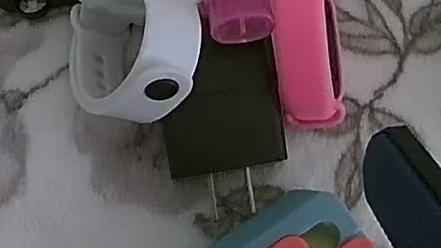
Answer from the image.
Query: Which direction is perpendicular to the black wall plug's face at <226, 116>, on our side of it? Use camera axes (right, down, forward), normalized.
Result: [0.05, 0.04, -1.00]
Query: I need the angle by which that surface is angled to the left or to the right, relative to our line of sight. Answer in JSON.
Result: {"direction": "right", "degrees": 4}
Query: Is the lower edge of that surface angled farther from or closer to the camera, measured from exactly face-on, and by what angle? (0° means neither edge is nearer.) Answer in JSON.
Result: {"direction": "farther", "degrees": 1}
